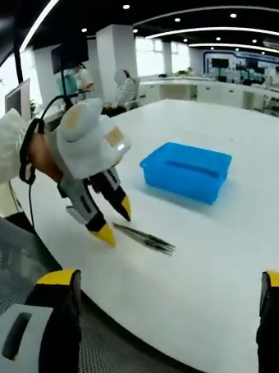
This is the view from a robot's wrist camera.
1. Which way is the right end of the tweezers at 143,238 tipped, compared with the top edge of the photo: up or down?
Down.
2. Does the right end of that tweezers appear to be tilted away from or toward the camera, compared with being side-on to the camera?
Toward.
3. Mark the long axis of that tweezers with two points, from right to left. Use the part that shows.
173,251 and 113,224
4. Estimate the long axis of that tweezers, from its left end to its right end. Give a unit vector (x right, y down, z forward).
(0.81, 0.25, -0.54)
